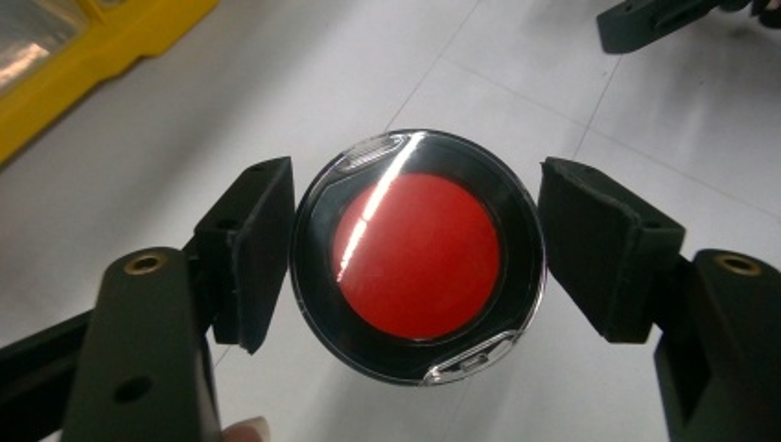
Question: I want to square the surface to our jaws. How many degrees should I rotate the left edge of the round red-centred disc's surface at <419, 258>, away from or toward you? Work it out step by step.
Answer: Normal (right, down, forward): x=0.04, y=-0.21, z=-0.98
Line between the fingertips: x=1.00, y=0.00, z=0.00
Result: Turn it 2° away from me

